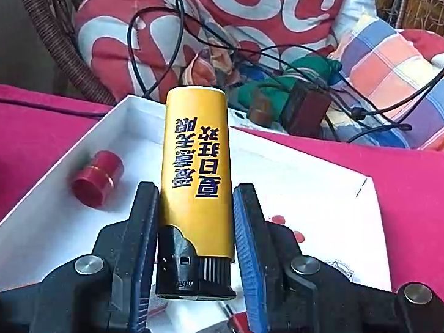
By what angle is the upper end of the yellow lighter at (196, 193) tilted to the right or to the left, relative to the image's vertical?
3° right

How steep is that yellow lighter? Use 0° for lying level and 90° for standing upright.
25°

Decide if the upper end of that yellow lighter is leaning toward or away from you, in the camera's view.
away

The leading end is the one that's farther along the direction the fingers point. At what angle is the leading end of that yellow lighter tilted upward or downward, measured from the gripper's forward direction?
41° up

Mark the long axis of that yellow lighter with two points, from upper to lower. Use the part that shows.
(200, 86) and (191, 300)

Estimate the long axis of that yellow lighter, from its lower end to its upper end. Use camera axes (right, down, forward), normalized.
(0.01, -0.91, 0.42)

